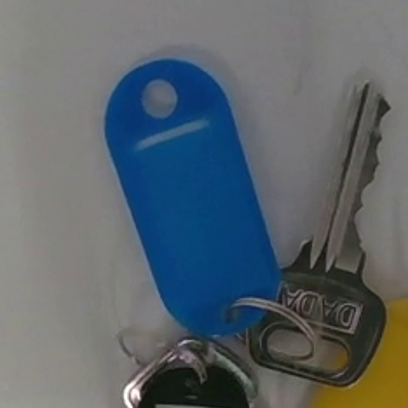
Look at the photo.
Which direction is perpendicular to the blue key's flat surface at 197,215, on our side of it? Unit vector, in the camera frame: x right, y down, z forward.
x=-0.09, y=0.19, z=-0.98
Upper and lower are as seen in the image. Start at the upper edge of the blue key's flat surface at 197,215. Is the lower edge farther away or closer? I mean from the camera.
Farther away
